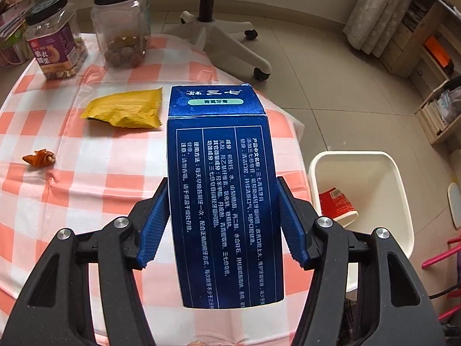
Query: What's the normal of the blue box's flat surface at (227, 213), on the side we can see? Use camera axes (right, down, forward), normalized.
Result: [0.16, -0.08, -0.98]
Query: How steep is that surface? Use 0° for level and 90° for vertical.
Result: 17 degrees
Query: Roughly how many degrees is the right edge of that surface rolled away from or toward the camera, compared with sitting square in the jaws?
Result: away by 6 degrees
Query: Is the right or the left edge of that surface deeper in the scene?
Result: right
